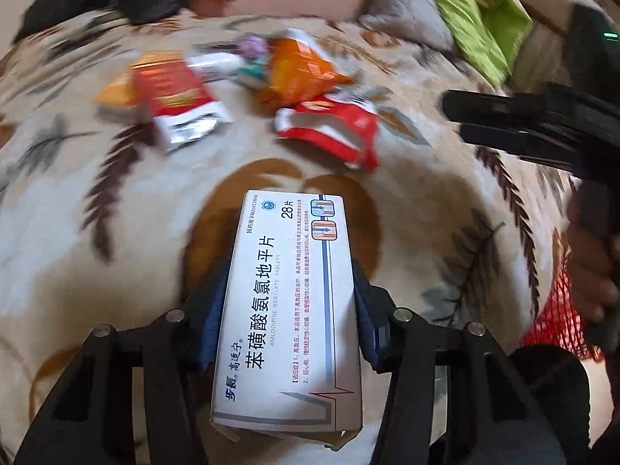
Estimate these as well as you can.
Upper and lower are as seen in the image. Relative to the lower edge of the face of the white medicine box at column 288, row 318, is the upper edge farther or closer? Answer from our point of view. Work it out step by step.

Normal (right, down, forward): (0.09, -0.61, -0.79)
Result: farther

